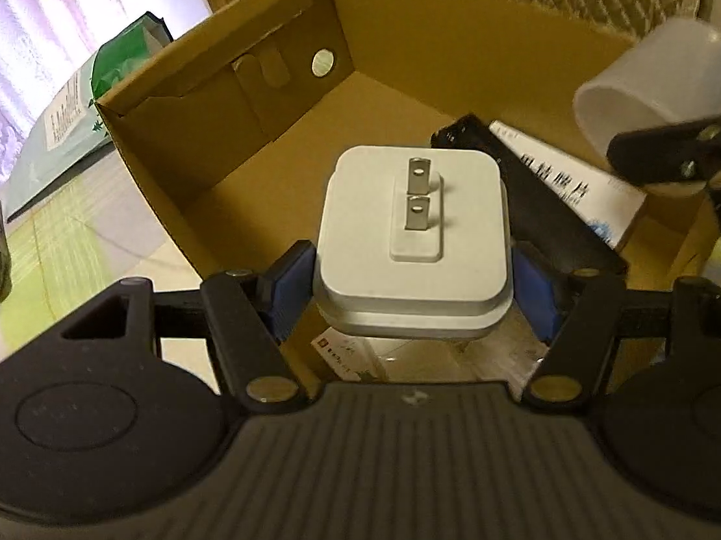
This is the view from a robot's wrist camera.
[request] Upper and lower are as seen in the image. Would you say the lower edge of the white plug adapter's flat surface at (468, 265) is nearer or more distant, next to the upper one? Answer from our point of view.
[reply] nearer
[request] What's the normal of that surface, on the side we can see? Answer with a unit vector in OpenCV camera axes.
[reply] [-0.07, -0.44, -0.89]
